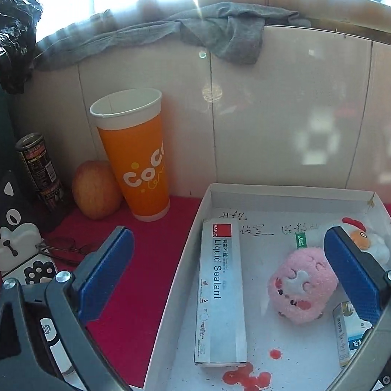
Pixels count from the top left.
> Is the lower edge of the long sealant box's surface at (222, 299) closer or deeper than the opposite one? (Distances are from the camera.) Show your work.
Normal (right, down, forward): (-0.11, -0.76, -0.64)
Result: Closer
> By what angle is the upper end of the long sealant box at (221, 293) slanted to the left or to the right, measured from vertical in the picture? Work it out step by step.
Ends: upper (221, 218); lower (223, 366)
Result: Left by 1°
